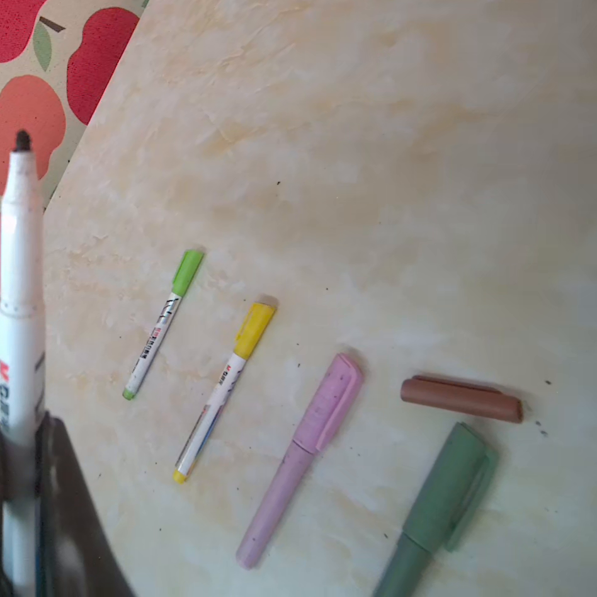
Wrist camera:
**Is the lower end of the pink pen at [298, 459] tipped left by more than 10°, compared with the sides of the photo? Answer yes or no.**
yes

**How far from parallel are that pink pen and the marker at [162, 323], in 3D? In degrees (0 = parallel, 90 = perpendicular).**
5°

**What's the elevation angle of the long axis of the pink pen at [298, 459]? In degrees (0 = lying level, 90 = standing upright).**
2°

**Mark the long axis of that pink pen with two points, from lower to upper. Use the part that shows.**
[240, 565] and [354, 359]

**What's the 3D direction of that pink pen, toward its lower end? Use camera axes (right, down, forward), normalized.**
[-0.46, 0.89, 0.00]

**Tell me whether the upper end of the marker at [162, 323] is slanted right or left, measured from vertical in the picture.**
right

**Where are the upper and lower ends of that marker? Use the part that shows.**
[197, 249] and [126, 399]

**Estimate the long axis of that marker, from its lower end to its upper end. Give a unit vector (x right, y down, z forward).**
[0.43, -0.90, 0.07]

